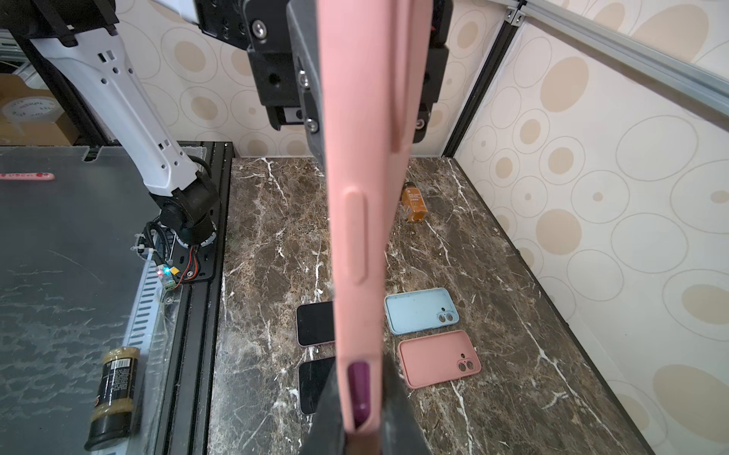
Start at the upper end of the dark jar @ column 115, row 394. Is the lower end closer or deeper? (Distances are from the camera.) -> closer
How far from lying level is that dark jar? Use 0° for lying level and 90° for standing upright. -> 0 deg
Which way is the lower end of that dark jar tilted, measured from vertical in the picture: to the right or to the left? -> left
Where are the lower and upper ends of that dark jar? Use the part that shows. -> column 106, row 447 and column 122, row 347
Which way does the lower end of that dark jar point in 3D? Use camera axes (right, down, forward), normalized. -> [0.34, 0.77, -0.54]
